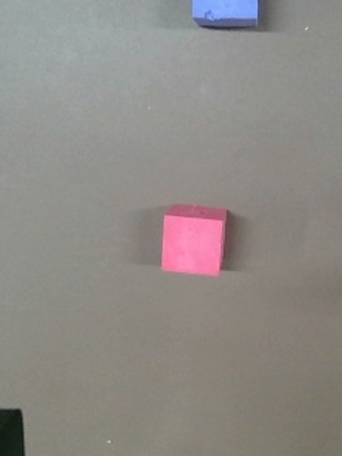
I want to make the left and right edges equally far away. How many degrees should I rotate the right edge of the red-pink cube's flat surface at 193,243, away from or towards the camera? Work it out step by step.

Normal (right, down, forward): [-0.16, 0.23, -0.96]
Result: turn it 7° away from the camera

